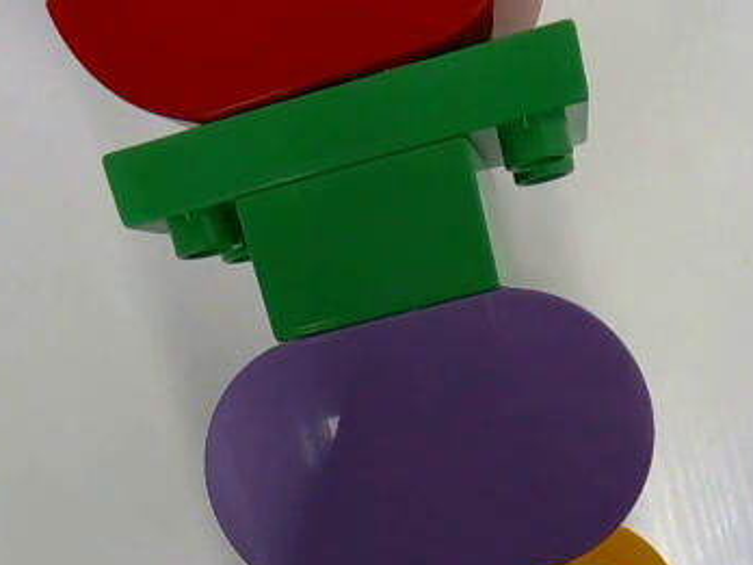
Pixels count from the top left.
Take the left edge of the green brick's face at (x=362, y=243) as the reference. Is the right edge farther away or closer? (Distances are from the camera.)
Closer.

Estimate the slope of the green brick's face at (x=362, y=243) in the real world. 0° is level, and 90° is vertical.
10°.

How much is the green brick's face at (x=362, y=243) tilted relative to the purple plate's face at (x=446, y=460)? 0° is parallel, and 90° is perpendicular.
1°.

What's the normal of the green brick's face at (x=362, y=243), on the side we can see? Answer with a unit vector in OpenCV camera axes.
(-0.23, -0.03, -0.97)

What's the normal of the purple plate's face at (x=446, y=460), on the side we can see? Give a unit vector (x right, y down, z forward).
(-0.22, -0.02, -0.98)

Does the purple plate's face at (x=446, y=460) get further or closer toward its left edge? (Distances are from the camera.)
Further.

